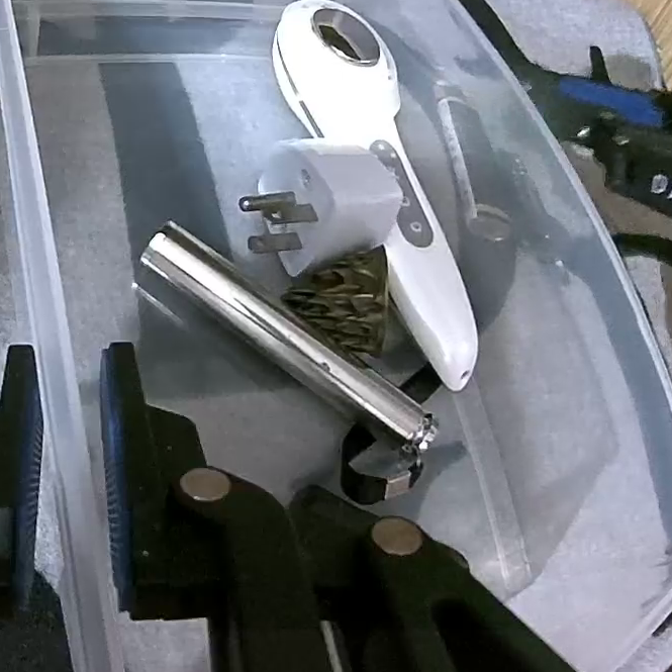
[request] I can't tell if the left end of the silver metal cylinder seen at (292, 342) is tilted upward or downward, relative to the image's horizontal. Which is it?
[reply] up
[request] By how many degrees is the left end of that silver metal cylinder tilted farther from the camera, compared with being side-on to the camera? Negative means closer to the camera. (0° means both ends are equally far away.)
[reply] -8
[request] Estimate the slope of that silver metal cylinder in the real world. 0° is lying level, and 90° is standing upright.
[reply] 0 degrees
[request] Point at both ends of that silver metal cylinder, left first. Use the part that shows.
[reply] (151, 238) and (429, 445)
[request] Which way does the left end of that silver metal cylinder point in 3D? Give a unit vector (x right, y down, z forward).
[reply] (-0.79, -0.58, -0.18)
